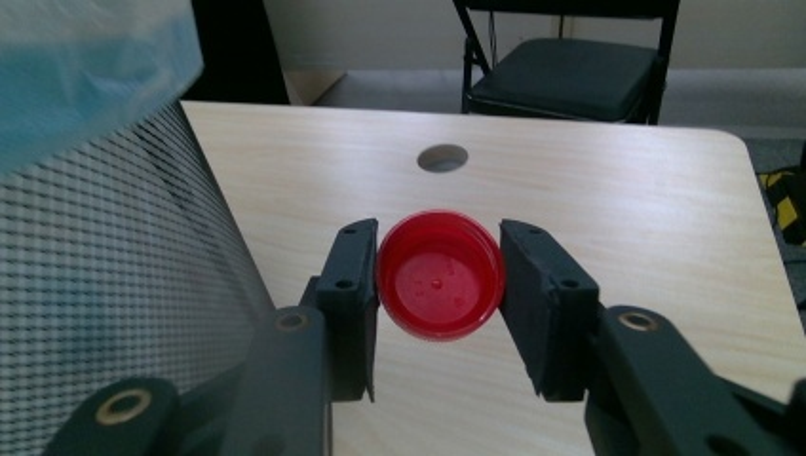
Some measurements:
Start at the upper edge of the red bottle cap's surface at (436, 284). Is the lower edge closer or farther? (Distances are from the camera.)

closer

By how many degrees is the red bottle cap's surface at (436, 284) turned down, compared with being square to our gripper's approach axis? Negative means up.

-37

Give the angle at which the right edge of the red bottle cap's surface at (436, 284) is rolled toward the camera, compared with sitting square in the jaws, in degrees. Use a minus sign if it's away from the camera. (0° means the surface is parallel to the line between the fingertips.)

2

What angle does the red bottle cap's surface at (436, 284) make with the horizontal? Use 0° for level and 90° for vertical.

30 deg

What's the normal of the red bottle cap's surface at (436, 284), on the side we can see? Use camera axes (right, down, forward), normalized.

[-0.03, -0.32, -0.95]

